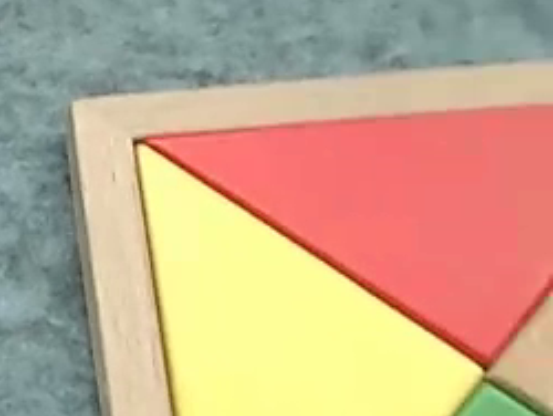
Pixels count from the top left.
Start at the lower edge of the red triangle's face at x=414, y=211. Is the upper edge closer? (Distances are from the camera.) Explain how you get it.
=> Normal (right, down, forward): x=0.24, y=-0.52, z=-0.82
Result: No
